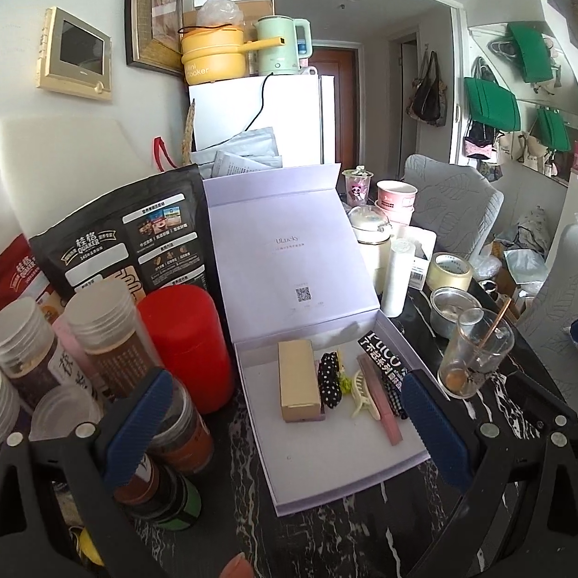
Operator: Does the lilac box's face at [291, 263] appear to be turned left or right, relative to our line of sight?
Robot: Right
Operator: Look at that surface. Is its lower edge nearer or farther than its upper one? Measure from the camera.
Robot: Nearer
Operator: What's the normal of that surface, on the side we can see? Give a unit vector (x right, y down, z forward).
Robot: [0.12, -0.33, -0.94]
